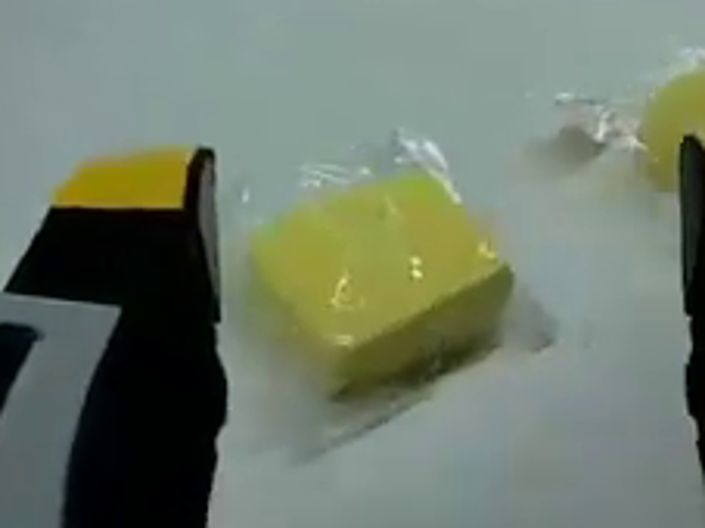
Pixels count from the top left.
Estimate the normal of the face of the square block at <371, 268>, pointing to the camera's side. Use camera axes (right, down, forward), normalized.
x=0.03, y=-0.59, z=-0.80
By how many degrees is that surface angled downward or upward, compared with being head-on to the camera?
Up by 36 degrees
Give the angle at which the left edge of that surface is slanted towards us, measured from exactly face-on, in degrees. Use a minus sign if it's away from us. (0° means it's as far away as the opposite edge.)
3
